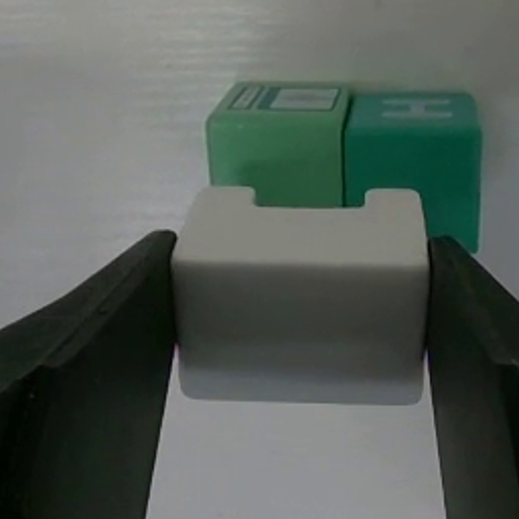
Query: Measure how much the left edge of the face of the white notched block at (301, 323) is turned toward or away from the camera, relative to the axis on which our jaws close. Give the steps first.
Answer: Normal (right, down, forward): [-0.12, 0.50, -0.86]
Line between the fingertips: [1.00, 0.01, -0.10]
Result: 2 deg away
